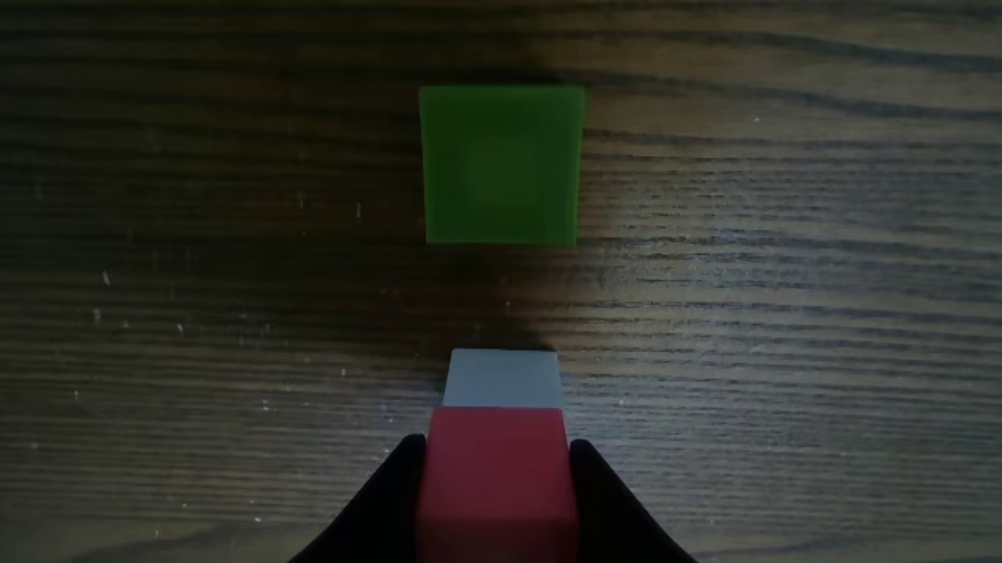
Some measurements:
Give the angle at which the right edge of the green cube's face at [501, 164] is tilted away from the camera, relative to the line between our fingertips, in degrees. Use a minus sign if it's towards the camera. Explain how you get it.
Normal (right, down, forward): (0.01, 0.37, -0.93)
Line between the fingertips: (1.00, 0.01, -0.04)
Result: 3
